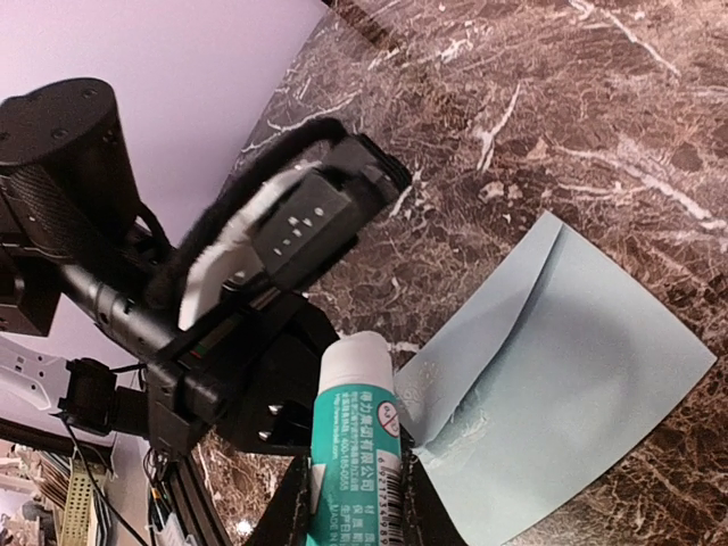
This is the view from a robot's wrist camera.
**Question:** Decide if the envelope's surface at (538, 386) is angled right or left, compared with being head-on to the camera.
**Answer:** Left.

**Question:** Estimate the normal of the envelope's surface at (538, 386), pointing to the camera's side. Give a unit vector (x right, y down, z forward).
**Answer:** (-0.68, -0.35, -0.64)

